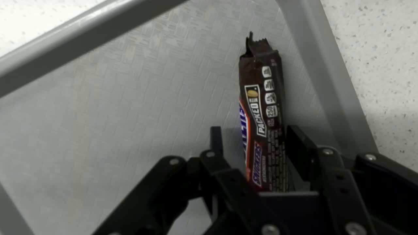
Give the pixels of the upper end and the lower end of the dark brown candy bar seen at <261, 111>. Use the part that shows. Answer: <256, 31> and <267, 191>
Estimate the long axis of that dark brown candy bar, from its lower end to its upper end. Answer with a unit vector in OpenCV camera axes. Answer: [-0.10, -0.98, -0.17]
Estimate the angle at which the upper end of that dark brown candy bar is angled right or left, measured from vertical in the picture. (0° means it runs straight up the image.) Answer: Left by 4°
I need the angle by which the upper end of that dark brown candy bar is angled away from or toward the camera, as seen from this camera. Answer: Toward by 11°
